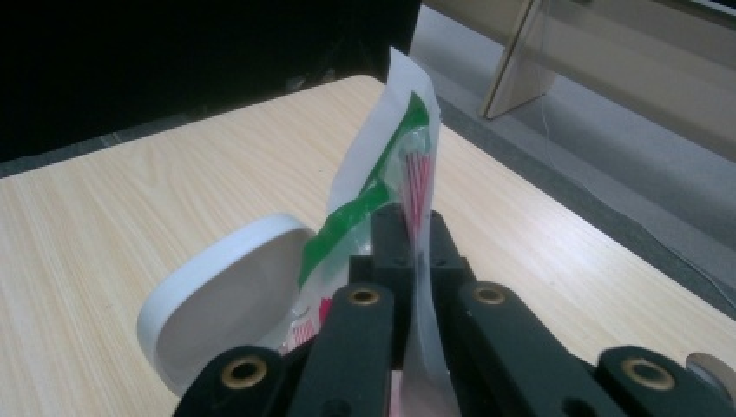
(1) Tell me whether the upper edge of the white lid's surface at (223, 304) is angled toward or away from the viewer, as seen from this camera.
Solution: Toward the viewer.
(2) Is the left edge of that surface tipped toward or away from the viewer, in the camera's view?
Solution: Toward the viewer.
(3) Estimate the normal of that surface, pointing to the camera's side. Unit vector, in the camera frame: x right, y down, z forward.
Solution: [0.76, 0.56, -0.33]
